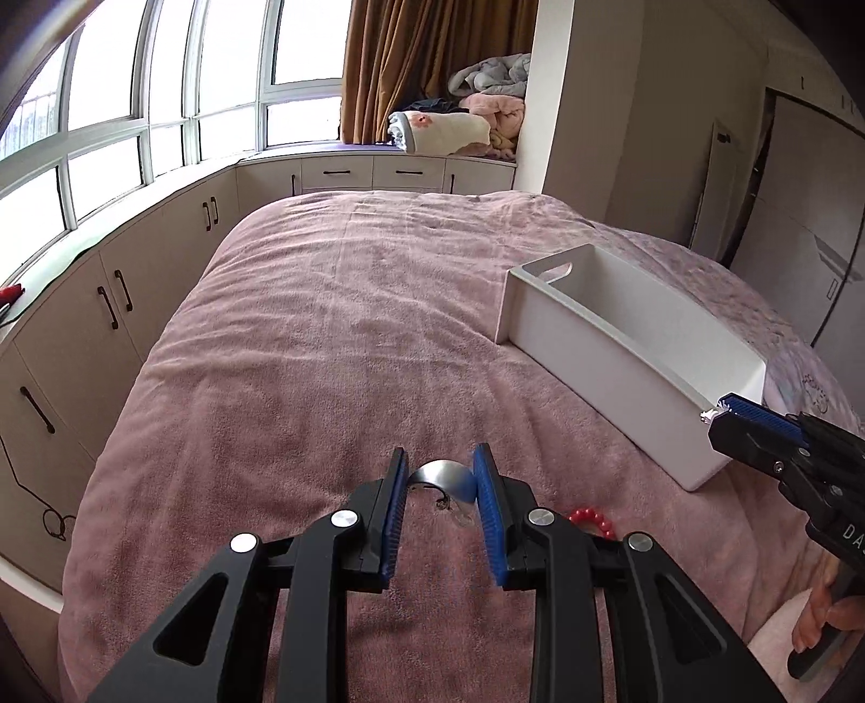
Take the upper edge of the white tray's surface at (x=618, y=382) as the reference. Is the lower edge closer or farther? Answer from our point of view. Farther.
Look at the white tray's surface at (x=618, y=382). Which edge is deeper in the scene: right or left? The left edge.
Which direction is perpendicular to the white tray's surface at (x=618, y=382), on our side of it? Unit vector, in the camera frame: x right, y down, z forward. x=-0.80, y=0.46, z=-0.39
